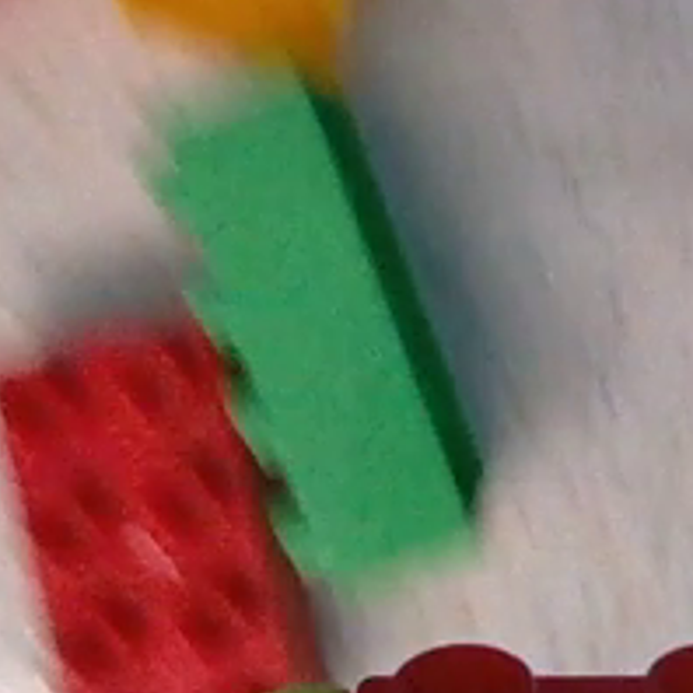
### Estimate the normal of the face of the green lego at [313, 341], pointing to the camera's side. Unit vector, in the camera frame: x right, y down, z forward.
x=-0.15, y=0.12, z=-0.98

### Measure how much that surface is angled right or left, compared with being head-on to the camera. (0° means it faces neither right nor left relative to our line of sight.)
10 deg left

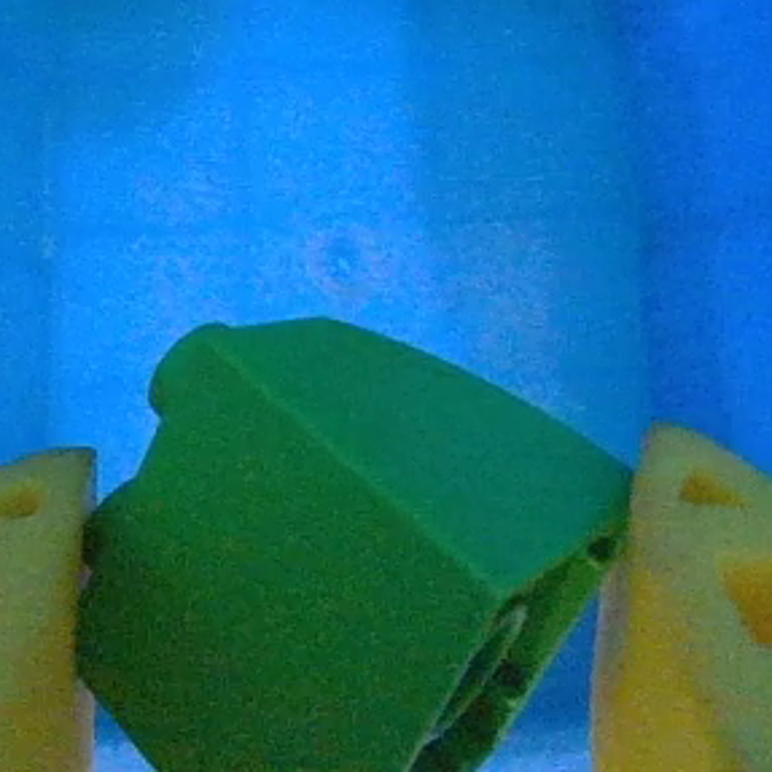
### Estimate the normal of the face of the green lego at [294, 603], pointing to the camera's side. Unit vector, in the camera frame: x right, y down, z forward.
x=-0.36, y=0.02, z=-0.93

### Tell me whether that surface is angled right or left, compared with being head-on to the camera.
left

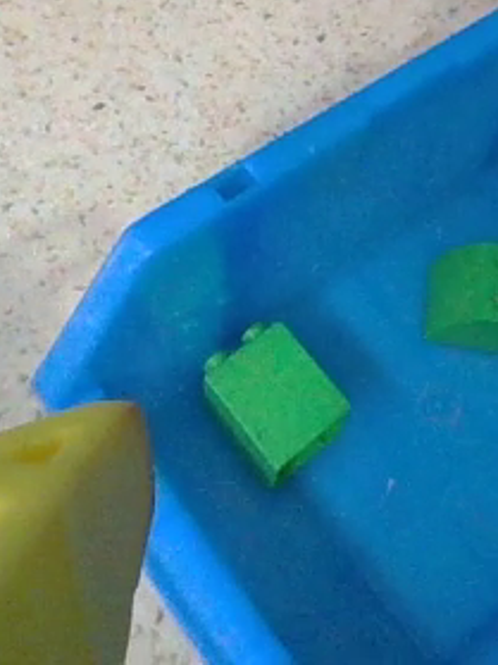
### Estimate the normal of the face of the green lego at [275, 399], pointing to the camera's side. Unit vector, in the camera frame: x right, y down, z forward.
x=0.07, y=-0.38, z=-0.92

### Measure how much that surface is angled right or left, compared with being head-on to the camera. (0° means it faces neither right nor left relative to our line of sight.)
6 deg right

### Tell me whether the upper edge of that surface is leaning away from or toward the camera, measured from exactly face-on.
away

